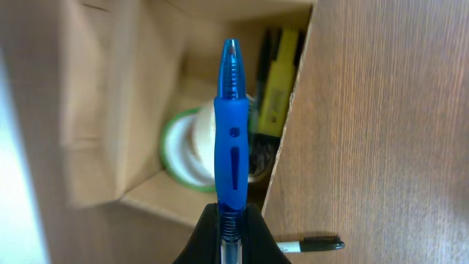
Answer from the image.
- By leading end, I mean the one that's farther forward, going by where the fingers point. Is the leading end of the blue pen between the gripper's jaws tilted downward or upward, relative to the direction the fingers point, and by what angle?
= Up by 73°
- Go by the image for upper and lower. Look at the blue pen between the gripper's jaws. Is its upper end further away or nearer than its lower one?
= Nearer
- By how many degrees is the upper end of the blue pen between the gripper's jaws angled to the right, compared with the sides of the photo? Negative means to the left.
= 0
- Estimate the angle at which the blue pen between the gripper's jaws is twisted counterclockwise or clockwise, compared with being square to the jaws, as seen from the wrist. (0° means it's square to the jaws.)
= 0°
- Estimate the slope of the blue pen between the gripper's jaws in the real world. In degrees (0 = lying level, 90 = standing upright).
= 4°
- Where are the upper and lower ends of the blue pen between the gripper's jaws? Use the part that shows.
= 232,39 and 231,263
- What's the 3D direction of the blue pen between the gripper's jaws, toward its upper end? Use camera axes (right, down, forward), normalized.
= x=0.01, y=-0.99, z=-0.15
